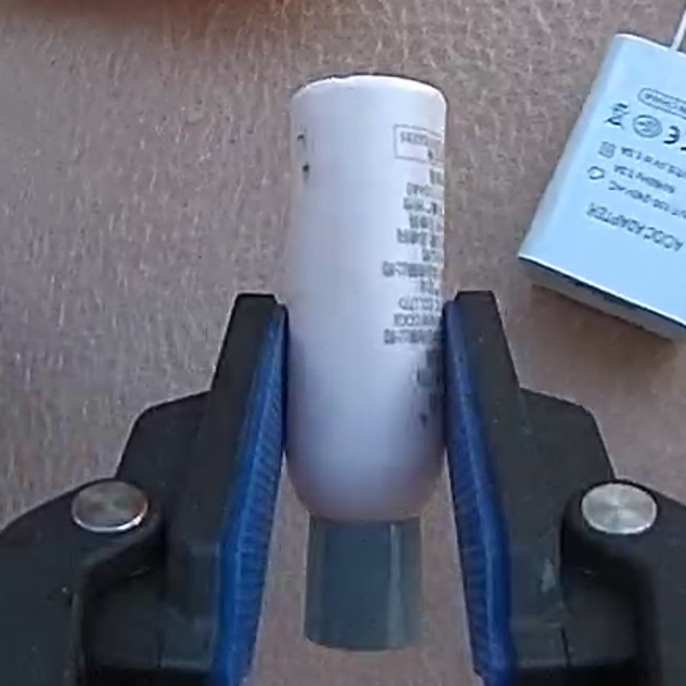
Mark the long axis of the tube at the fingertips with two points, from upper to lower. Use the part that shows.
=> (366, 77) and (365, 648)
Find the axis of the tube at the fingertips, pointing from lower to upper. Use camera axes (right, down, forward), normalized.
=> (0.00, -1.00, -0.05)
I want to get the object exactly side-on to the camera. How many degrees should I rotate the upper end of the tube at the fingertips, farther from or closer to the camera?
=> Turn it farther from the camera by 5 degrees.
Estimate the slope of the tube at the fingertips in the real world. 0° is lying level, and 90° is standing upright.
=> 11 degrees.
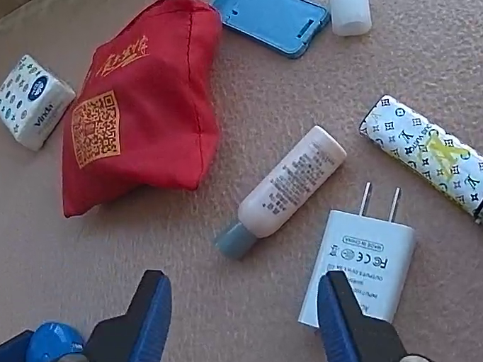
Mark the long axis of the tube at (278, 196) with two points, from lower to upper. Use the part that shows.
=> (223, 254) and (332, 137)
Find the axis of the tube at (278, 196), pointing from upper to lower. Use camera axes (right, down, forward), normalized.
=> (-0.67, 0.73, 0.14)
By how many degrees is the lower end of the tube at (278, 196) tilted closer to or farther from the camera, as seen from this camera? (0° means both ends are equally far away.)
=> Farther from the camera by 7 degrees.
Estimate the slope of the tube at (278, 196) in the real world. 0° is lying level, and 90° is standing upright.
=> 4 degrees.
